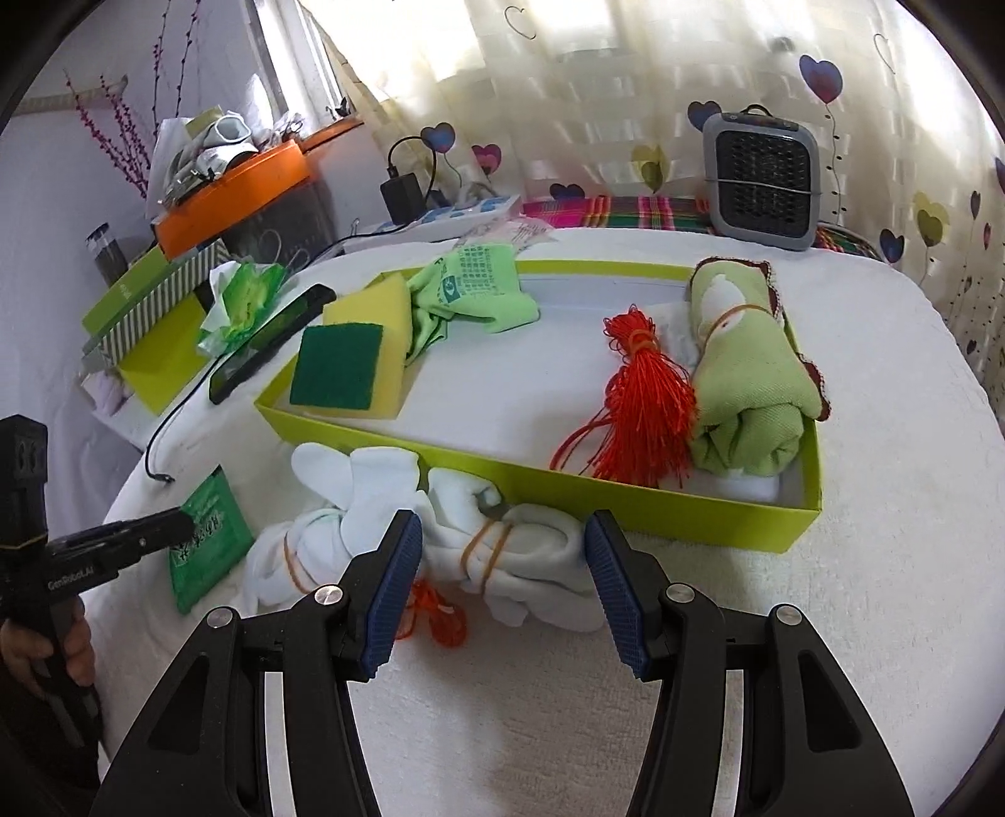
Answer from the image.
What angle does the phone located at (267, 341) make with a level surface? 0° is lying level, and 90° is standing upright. 5°
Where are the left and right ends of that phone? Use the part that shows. (208, 399) and (331, 287)
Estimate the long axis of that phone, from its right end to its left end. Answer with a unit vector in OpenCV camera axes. (-0.67, 0.66, -0.33)
